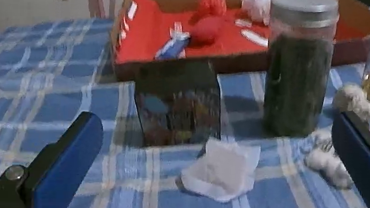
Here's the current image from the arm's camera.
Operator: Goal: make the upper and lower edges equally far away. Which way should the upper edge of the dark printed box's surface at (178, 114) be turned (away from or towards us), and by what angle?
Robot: Turn it away from us by 40°
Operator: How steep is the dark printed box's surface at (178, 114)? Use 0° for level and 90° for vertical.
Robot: 90°
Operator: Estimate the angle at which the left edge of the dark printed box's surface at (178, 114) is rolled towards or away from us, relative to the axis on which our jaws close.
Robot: Towards us by 10°
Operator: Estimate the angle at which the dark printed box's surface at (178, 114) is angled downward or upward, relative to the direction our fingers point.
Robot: Downward by 8°
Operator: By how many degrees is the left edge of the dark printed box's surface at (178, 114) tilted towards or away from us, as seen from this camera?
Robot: Towards us by 5°
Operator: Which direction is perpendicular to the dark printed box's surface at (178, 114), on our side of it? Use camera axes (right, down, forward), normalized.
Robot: x=0.08, y=0.61, z=-0.79
